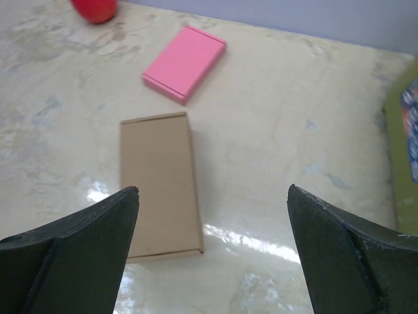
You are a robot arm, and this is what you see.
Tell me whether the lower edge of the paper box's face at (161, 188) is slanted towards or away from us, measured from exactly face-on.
towards us
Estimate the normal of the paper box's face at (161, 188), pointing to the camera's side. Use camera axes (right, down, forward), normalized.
(-0.06, -0.36, -0.93)
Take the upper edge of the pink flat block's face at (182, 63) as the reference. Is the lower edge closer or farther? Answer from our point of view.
closer
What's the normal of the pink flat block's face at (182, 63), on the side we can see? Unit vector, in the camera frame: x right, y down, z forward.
(-0.05, -0.35, -0.94)
